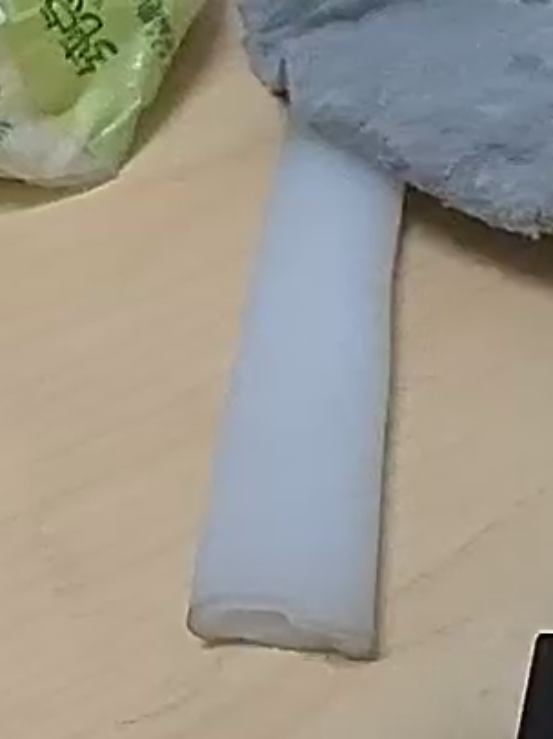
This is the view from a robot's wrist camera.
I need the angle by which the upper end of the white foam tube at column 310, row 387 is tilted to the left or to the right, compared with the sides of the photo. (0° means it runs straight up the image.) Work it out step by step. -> Ends: upper column 346, row 127; lower column 285, row 649
Result: 7° right
